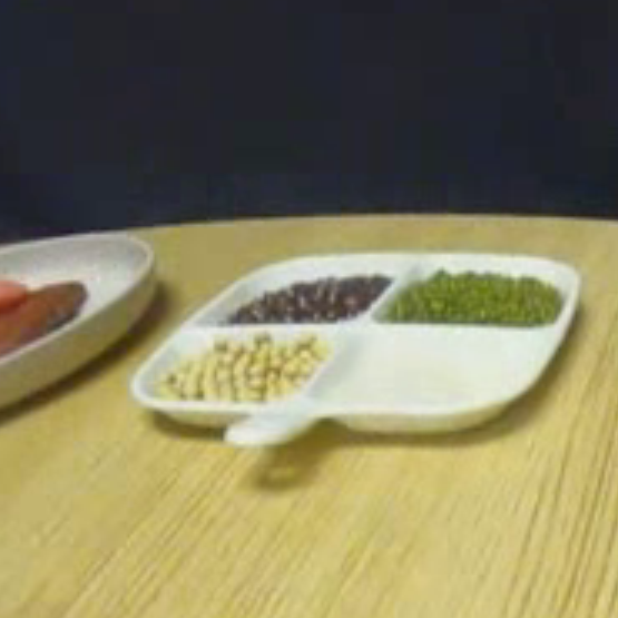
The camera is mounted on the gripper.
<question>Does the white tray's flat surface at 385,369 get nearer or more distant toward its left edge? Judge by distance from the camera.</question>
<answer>More distant</answer>
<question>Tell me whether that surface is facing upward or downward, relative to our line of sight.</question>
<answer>Up</answer>
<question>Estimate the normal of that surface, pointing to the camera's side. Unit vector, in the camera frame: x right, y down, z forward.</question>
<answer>(-0.20, -0.90, -0.40)</answer>
